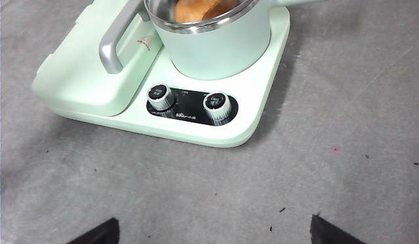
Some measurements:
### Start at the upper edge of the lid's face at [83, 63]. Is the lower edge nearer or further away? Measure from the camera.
Nearer

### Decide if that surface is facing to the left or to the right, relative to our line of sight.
To the left

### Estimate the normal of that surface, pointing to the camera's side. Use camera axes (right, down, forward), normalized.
(-0.25, -0.55, -0.80)

